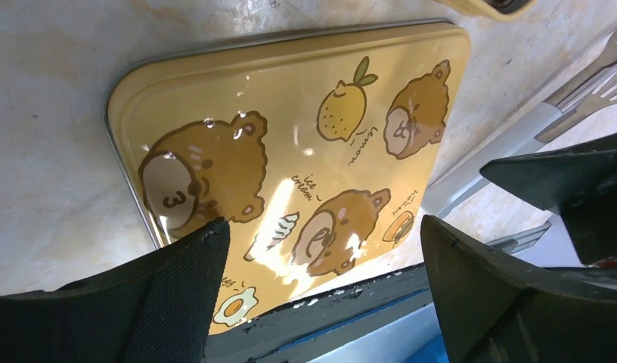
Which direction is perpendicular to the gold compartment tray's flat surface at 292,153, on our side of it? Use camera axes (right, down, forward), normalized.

(0.51, 0.60, -0.62)

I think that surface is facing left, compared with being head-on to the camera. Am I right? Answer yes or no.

No

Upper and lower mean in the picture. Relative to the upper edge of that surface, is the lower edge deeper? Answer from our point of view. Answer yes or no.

Yes

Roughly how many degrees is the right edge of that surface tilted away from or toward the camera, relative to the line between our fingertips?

33 degrees away from the camera

